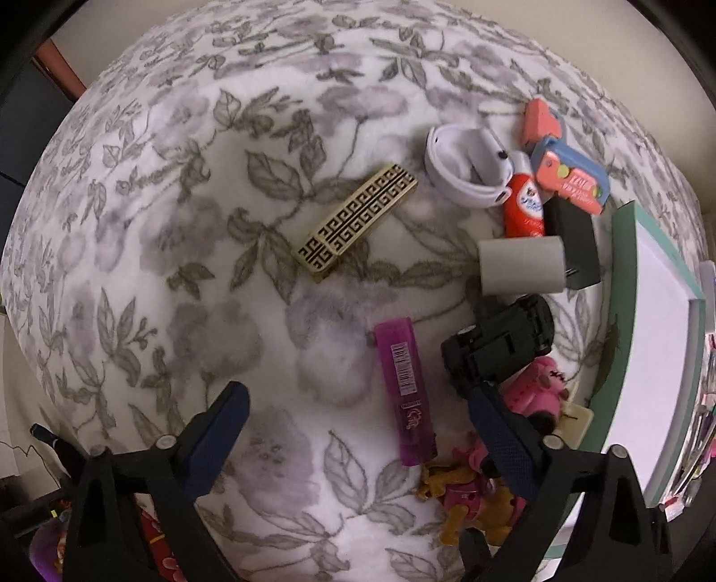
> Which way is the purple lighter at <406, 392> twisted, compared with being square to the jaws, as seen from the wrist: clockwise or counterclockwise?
Counterclockwise
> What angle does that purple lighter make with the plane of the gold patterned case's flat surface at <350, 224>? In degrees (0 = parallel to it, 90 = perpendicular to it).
1°
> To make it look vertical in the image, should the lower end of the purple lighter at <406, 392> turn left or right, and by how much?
Turn it left by 12°
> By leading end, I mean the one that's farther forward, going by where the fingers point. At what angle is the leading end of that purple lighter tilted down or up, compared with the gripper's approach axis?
Up by 68°
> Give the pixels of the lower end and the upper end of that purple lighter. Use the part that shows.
<422, 463> and <390, 320>
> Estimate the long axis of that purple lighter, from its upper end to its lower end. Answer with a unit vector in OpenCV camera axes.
x=0.23, y=0.96, z=-0.16
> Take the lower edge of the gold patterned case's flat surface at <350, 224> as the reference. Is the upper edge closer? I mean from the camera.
Nope
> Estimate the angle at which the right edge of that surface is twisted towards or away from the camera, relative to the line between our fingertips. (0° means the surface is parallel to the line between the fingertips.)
Away by 1°
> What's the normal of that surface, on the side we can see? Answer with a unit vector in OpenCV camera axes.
x=0.04, y=-0.15, z=-0.99
